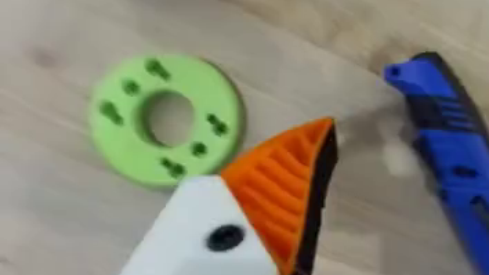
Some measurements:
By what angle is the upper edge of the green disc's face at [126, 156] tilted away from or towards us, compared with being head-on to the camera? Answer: towards by 4°
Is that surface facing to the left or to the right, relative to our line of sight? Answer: left
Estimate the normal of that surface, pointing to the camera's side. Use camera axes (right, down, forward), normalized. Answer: [-0.17, 0.03, -0.98]
